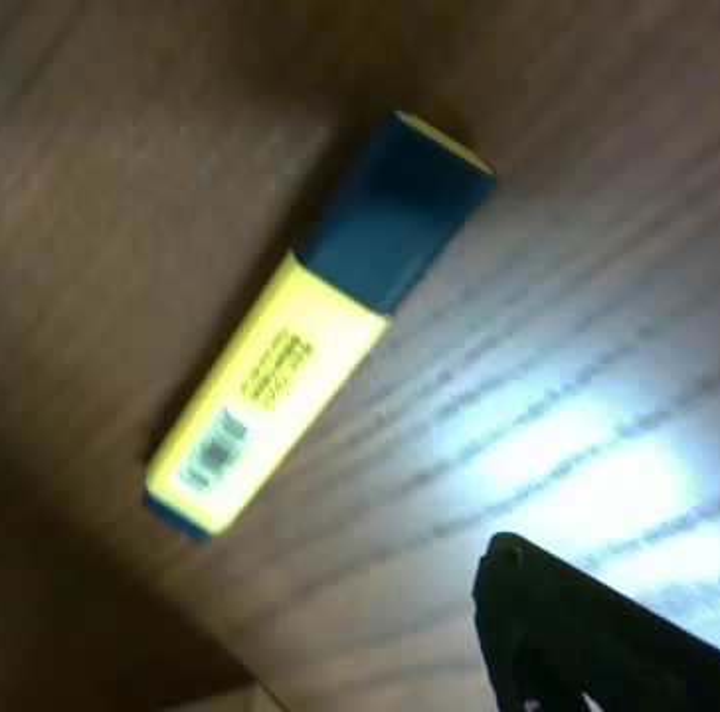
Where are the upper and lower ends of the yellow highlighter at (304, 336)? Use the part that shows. (447, 136) and (170, 522)
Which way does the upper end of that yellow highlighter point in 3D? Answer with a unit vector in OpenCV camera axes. [0.56, -0.73, -0.40]
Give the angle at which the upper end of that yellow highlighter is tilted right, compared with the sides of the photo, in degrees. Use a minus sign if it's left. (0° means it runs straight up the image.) 36
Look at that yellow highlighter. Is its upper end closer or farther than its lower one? closer
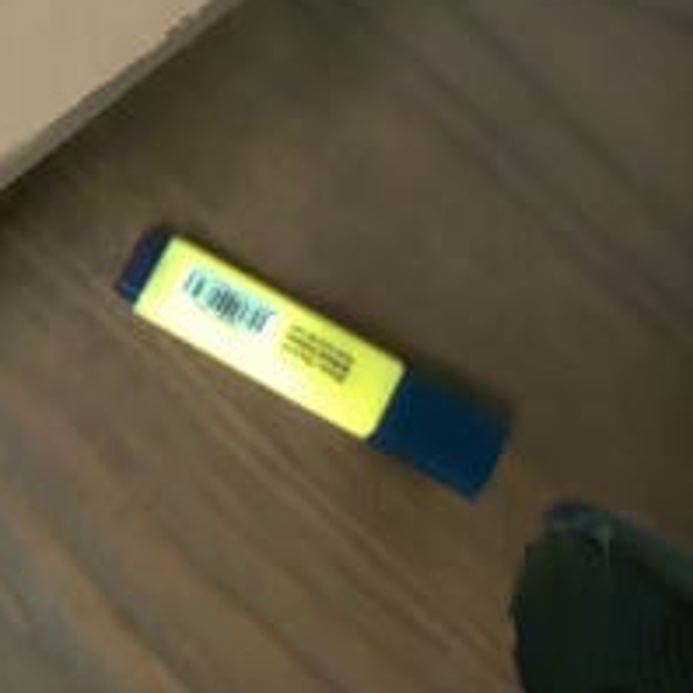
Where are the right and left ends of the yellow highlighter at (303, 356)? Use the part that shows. (495, 467) and (130, 257)
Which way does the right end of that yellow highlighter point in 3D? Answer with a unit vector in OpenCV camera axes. [0.85, 0.49, 0.20]
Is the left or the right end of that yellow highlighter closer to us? left
